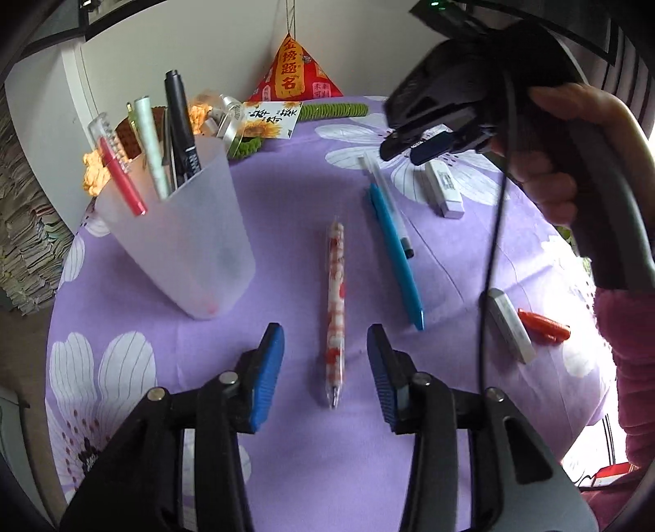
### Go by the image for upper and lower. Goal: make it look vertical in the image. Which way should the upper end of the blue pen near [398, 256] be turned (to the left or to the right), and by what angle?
turn it right by 19 degrees

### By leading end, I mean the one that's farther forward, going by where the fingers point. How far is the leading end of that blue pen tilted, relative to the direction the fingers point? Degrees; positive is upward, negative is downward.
40

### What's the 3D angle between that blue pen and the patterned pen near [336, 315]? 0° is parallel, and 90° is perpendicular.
8 degrees

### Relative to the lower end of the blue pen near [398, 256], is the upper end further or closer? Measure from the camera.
further

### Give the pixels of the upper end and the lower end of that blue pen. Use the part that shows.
[371, 184] and [420, 330]

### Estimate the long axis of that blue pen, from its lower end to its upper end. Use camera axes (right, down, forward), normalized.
x=-0.12, y=-0.82, z=0.56

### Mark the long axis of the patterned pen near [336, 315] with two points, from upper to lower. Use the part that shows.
[337, 221] and [334, 408]

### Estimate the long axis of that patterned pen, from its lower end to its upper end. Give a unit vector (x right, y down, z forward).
x=0.03, y=-0.81, z=0.58

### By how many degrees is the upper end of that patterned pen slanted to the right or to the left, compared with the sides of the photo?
right by 1 degree

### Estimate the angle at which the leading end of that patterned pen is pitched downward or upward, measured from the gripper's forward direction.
up by 39 degrees

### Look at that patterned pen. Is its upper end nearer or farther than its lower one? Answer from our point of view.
farther

